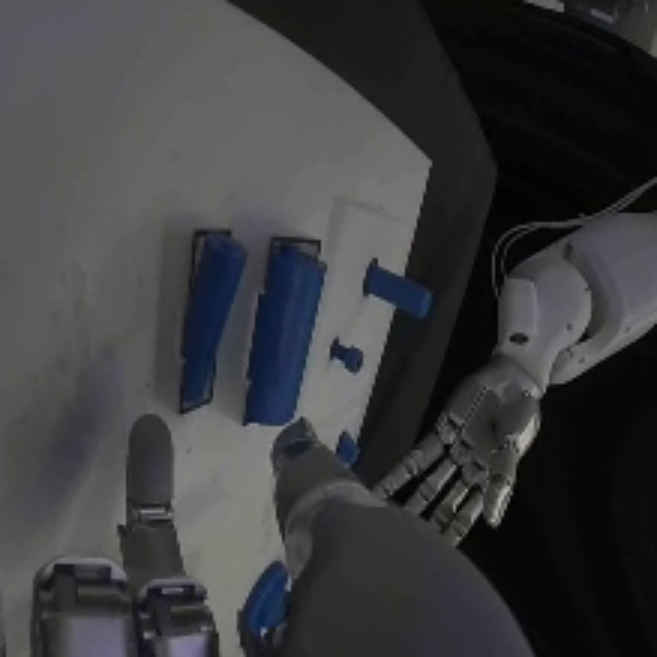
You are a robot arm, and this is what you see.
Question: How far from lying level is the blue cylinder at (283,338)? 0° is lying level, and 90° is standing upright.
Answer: 2 deg

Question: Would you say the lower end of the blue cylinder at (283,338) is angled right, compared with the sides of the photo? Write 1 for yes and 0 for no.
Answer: 0

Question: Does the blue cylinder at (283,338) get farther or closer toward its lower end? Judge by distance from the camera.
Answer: farther

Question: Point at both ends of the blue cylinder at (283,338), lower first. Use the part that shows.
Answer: (264,427) and (302,248)

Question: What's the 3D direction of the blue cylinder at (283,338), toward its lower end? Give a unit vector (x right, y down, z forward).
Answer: (-0.29, 0.94, 0.20)

